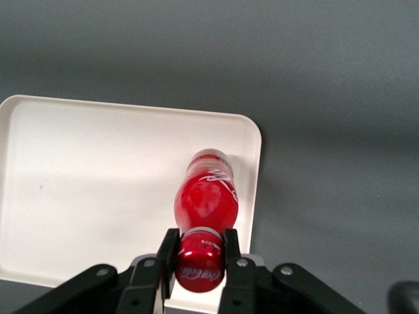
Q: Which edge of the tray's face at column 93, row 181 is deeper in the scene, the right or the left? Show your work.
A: Normal (right, down, forward): (-0.10, 0.00, -0.99)
Result: the left edge
